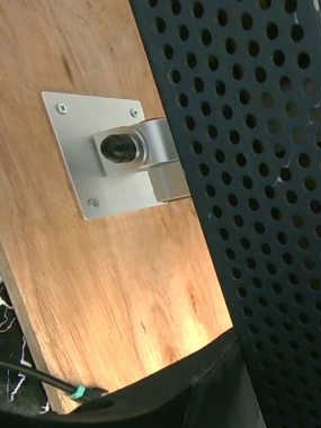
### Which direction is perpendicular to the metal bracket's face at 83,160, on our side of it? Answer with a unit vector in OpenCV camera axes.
[0.72, -0.17, -0.67]

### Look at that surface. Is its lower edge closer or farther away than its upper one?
Closer

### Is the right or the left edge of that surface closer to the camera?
Left

